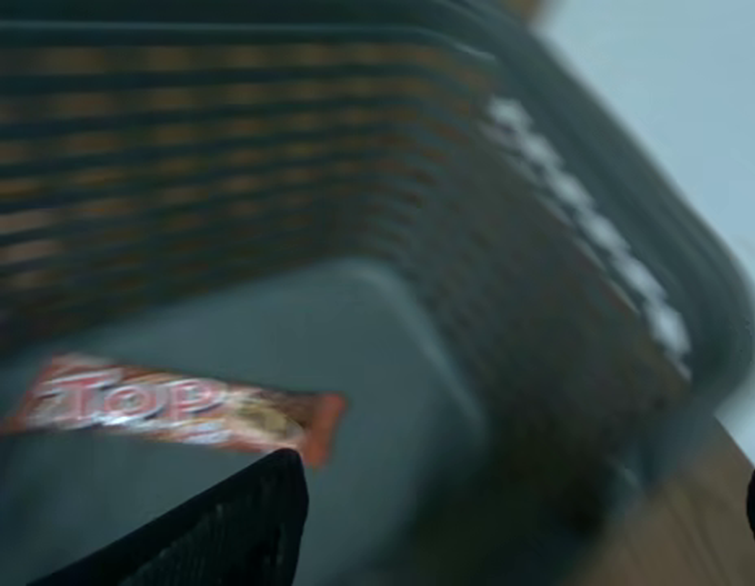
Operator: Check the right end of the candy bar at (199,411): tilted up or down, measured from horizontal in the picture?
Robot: down
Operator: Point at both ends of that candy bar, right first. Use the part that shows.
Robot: (338,433) and (21,385)
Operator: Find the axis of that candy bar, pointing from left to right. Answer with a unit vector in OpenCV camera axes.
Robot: (0.96, 0.25, 0.12)
